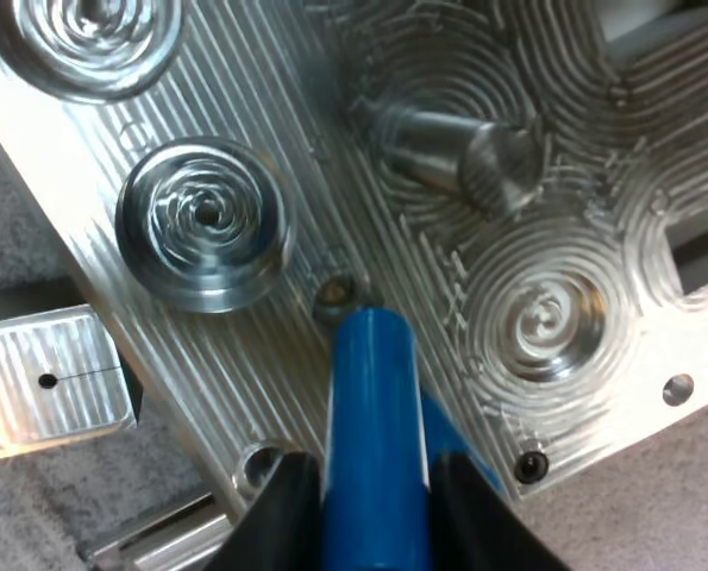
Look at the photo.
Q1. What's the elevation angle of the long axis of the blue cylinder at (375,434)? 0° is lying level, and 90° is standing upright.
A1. 71 deg.

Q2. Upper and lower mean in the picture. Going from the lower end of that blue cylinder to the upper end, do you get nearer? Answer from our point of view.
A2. No.

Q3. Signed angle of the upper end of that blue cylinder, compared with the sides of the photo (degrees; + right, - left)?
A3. -3

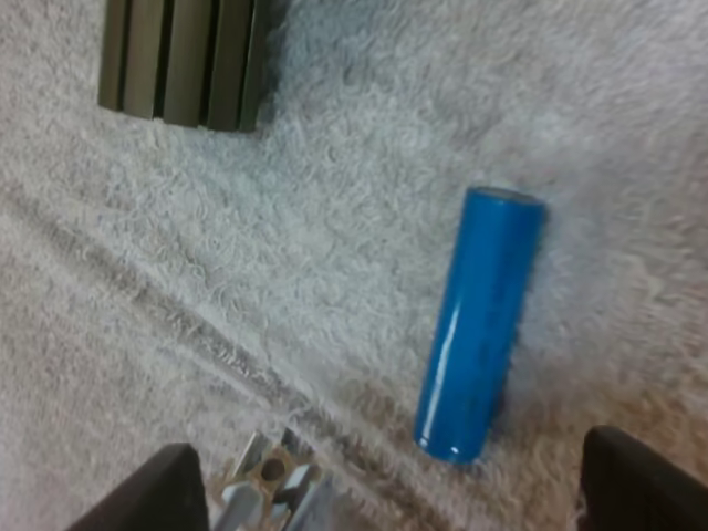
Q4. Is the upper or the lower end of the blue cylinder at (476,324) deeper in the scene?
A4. The lower end.

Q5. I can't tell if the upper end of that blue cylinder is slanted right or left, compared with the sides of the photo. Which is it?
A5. Right.

